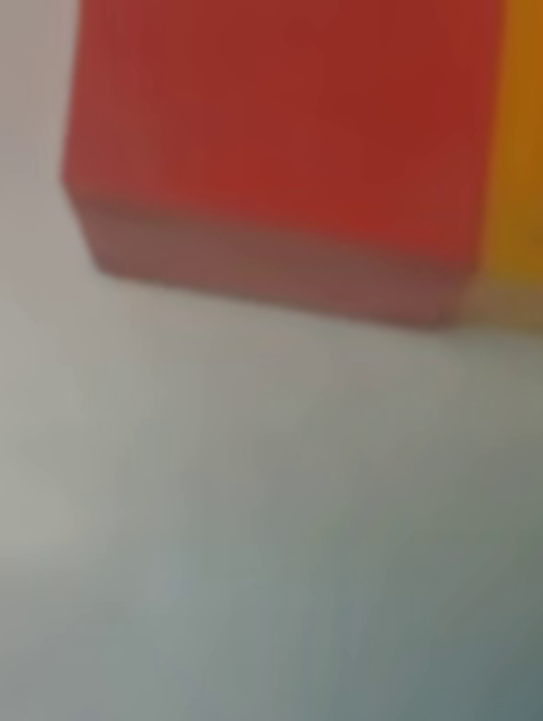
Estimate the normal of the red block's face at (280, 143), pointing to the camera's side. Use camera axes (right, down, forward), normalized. (0.05, -0.09, -1.00)
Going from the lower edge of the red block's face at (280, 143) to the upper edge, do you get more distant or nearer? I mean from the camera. More distant.
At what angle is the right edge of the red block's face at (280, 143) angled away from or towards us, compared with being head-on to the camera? 3° away.
